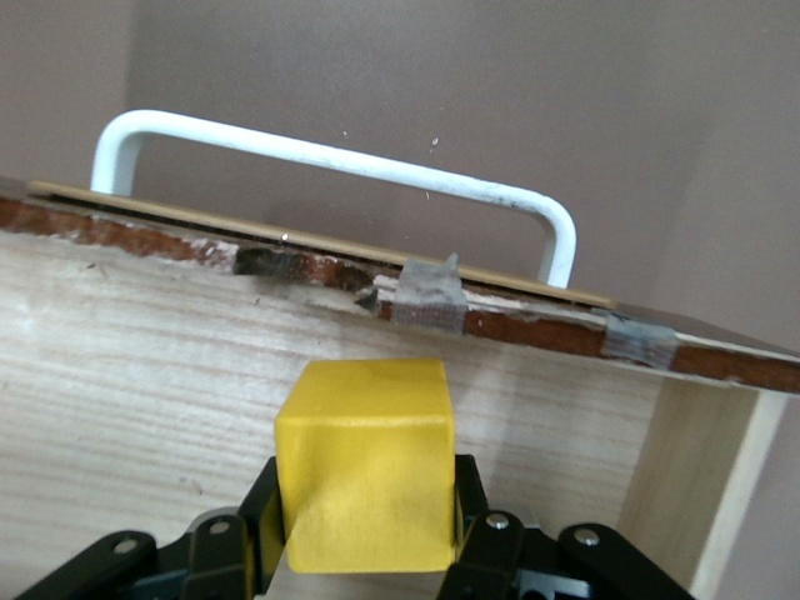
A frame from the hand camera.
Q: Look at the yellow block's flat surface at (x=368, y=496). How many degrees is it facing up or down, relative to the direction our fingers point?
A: down by 4 degrees
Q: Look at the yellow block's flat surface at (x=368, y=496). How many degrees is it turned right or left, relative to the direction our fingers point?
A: 0 degrees
